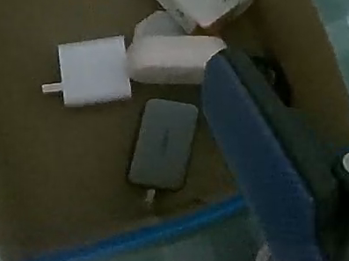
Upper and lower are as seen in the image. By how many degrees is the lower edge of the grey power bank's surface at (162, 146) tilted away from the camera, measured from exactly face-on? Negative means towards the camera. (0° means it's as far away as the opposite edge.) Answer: -2
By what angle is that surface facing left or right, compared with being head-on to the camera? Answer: 6° right
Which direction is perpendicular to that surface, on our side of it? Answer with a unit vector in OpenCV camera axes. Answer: x=0.13, y=-0.07, z=-0.99
